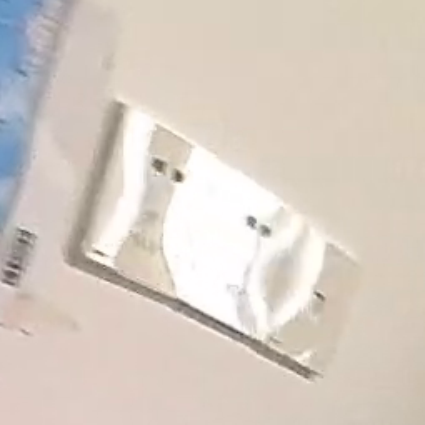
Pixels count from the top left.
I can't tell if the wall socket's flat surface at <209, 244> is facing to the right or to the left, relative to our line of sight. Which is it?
to the right
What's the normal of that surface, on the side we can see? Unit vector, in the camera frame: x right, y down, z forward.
(0.74, 0.26, -0.62)
